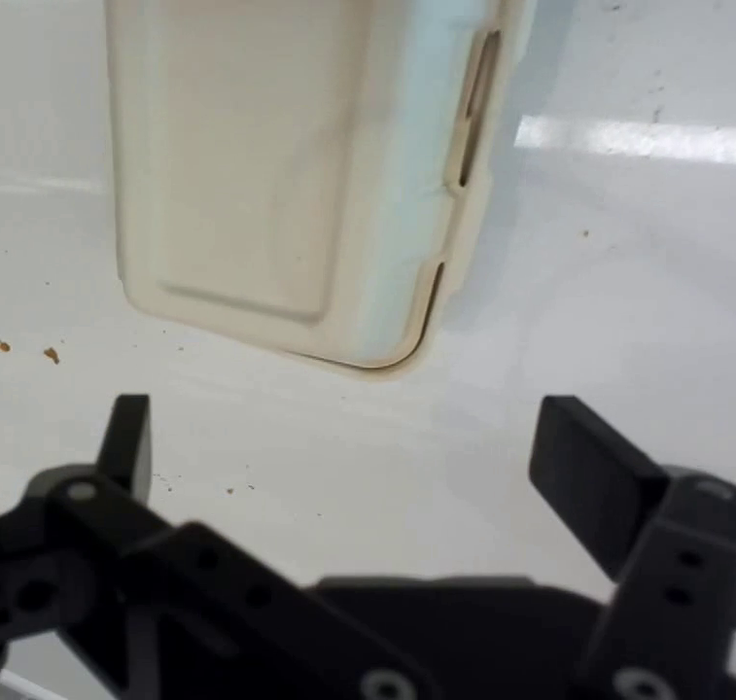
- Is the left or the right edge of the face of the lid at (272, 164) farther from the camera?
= Left
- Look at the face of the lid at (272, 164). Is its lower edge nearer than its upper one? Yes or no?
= No
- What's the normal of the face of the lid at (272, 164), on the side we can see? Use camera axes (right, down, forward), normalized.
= [-0.24, 0.47, -0.85]
